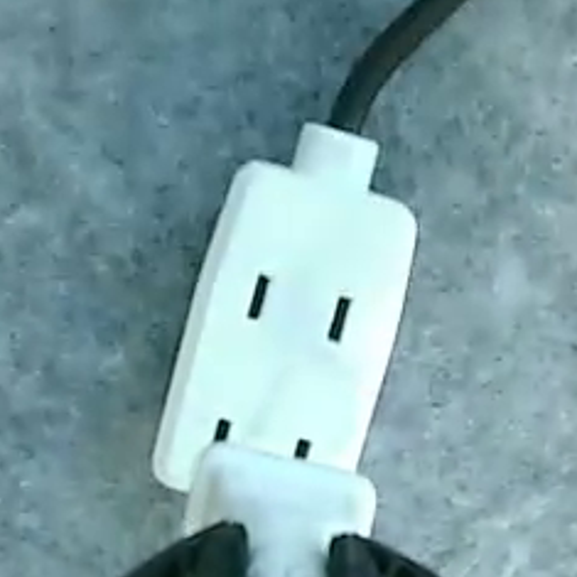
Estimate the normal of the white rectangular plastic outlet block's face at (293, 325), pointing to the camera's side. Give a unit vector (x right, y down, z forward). [-0.05, -0.03, -1.00]
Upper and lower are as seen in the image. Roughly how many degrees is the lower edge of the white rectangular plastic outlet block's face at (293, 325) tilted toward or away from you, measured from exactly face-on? 0 degrees
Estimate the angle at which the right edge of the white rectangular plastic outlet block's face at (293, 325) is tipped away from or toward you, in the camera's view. toward by 3 degrees
